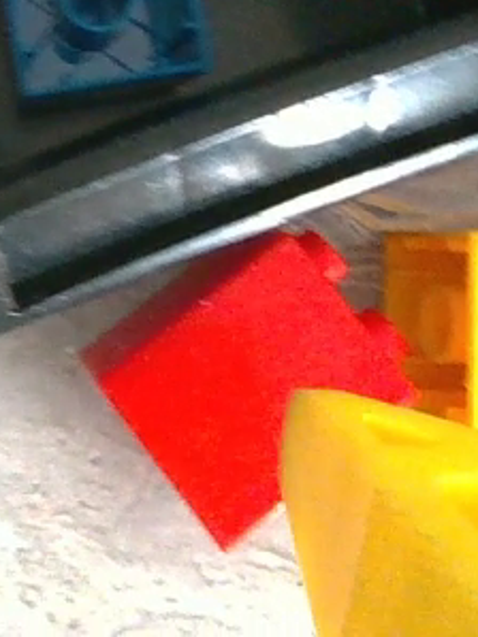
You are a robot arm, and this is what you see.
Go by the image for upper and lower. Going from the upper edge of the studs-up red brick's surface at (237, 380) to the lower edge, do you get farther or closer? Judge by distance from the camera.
Farther
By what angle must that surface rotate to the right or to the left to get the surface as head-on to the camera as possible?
Turn it 15 deg left
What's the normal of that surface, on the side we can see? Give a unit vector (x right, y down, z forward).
[0.25, 0.10, -0.96]
